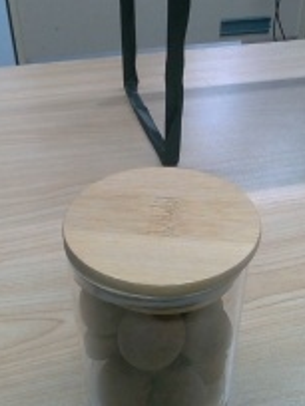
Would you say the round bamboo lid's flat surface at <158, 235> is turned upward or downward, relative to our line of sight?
upward
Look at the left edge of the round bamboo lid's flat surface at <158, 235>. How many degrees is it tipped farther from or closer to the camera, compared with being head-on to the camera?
0 degrees
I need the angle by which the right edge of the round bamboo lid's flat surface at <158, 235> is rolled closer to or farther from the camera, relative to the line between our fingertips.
2 degrees closer to the camera
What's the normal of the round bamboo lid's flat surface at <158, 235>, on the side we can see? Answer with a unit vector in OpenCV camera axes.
(-0.01, -0.82, -0.57)
